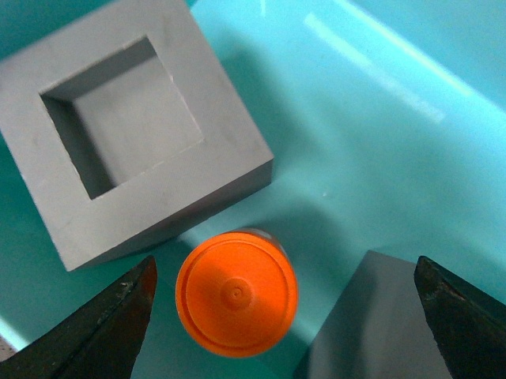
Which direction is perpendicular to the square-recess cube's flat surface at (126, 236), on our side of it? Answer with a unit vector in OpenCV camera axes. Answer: x=-0.03, y=-0.13, z=-0.99
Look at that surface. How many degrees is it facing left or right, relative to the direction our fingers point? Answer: 3 degrees left.
